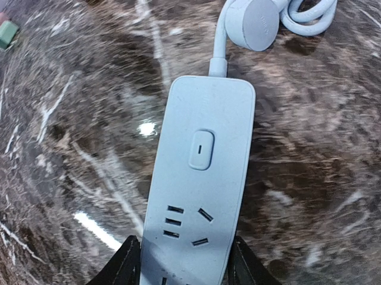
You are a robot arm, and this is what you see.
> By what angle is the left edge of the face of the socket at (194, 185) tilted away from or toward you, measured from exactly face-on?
10° away from me
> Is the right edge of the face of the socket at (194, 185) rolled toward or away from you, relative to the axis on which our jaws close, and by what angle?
12° toward me
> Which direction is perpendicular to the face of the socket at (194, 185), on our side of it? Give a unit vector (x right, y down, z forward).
(-0.19, -0.20, -0.96)
